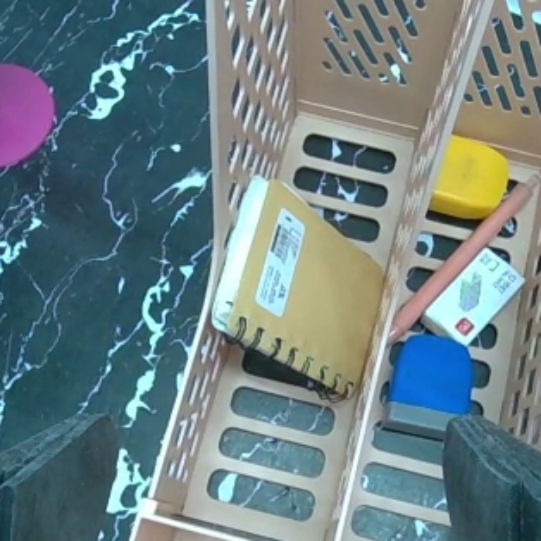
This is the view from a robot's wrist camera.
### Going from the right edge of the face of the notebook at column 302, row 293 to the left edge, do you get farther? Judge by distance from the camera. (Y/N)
N

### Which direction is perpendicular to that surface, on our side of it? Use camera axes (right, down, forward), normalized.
[0.70, -0.08, -0.71]

